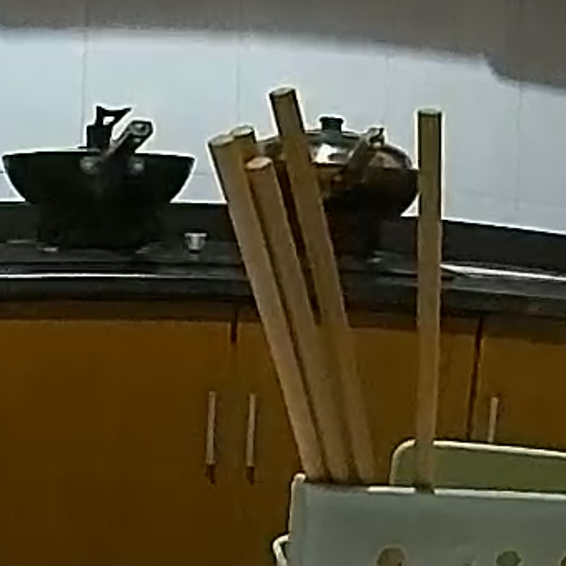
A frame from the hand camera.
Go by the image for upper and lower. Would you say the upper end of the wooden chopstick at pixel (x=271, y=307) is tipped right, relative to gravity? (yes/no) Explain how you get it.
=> Ends: upper (x=220, y=136); lower (x=318, y=480)
Axis, lower to upper (right, down, forward): x=-0.22, y=-0.86, z=-0.46
Up: x=0.06, y=-1.00, z=-0.06
Result: No
